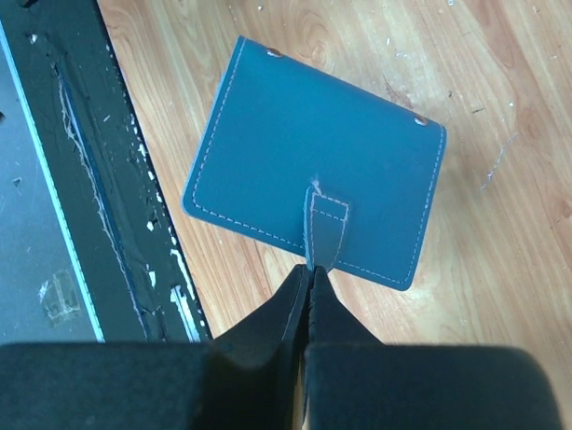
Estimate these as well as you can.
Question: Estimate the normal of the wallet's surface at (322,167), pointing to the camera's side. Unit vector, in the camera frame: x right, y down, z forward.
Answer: [0.12, -0.02, -0.99]

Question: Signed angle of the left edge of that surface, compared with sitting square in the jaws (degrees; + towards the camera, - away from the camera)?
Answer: 13

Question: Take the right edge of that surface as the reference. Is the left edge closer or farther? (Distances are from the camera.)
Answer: Closer

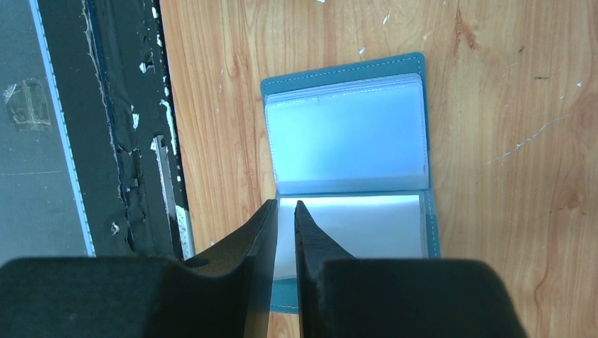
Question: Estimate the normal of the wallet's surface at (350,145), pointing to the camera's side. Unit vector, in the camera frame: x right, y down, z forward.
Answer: [-0.29, 0.19, -0.94]

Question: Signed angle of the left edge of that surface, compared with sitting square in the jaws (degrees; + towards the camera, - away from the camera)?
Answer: -17

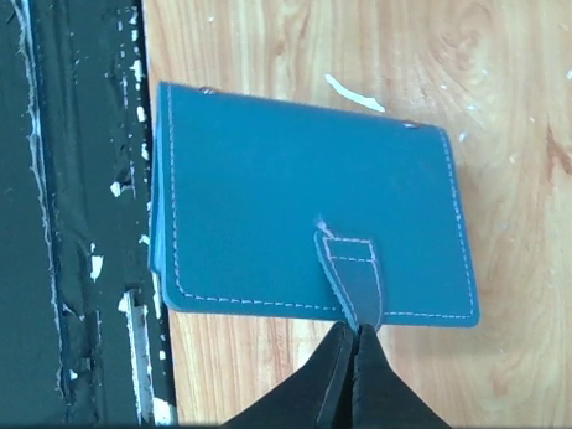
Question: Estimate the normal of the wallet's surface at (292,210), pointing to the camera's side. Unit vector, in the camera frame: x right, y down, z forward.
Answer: [0.31, -0.51, -0.80]

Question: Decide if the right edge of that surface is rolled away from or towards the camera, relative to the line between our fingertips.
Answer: Away from the camera

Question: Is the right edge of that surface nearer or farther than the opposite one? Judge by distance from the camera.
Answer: Farther

